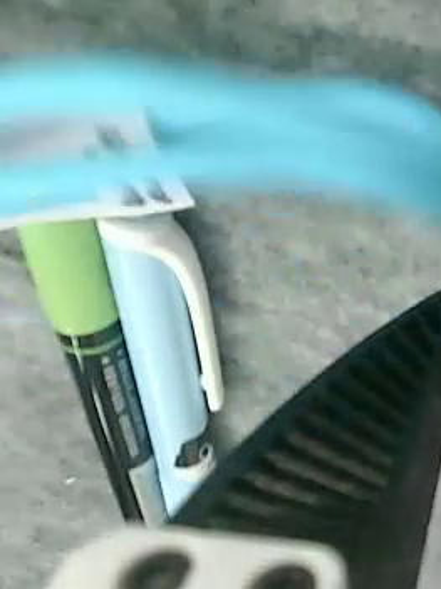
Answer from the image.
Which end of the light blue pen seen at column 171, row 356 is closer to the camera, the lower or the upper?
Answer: upper
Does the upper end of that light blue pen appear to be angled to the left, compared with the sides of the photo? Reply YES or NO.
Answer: YES
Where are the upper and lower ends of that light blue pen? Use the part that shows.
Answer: column 146, row 212 and column 197, row 506
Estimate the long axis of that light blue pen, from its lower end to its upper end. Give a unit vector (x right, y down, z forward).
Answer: x=-0.10, y=-0.73, z=-0.68
